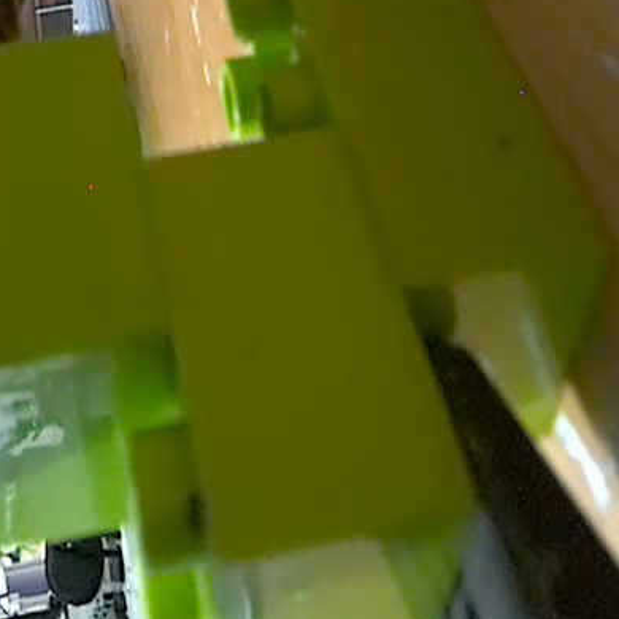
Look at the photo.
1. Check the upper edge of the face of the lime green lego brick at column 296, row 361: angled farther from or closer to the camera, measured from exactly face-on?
farther
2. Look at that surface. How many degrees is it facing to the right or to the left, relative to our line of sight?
4° right
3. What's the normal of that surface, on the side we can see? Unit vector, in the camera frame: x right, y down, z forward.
x=0.07, y=-0.46, z=-0.88
